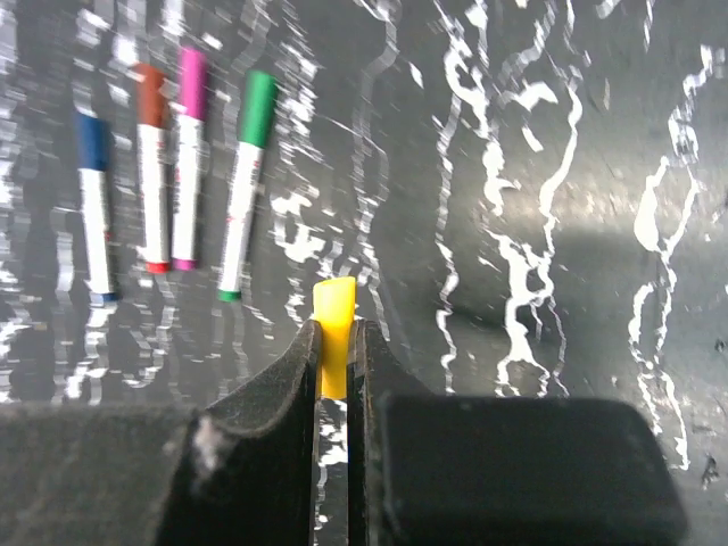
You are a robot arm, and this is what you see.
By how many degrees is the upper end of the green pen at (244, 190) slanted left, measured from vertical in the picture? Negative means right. -10
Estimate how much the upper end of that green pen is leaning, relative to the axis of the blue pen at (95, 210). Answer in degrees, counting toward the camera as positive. 9
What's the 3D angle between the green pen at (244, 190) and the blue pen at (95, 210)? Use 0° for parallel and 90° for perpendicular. 15°
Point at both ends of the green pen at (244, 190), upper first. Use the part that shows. (265, 73) and (225, 301)
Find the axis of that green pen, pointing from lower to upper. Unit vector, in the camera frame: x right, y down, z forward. [0.22, -0.96, -0.17]
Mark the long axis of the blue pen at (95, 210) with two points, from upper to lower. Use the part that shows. (88, 114) and (101, 302)
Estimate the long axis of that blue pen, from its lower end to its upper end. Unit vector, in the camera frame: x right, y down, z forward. [-0.02, -1.00, -0.07]
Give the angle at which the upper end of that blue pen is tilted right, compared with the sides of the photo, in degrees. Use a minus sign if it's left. -4
